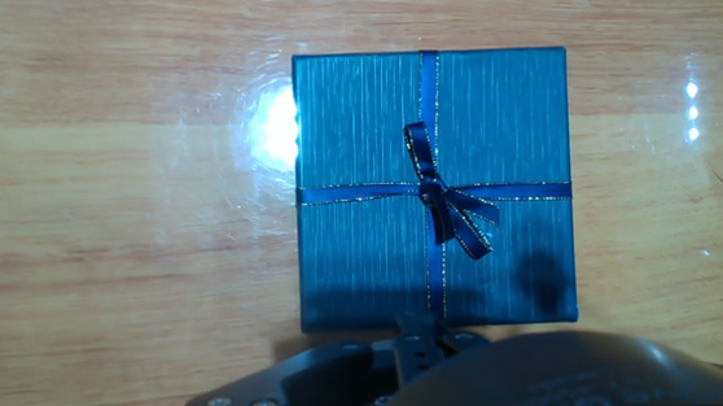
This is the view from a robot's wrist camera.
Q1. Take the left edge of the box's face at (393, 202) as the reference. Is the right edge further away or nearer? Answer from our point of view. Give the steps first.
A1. Normal (right, down, forward): x=0.11, y=-0.01, z=-0.99
Result: Further away.

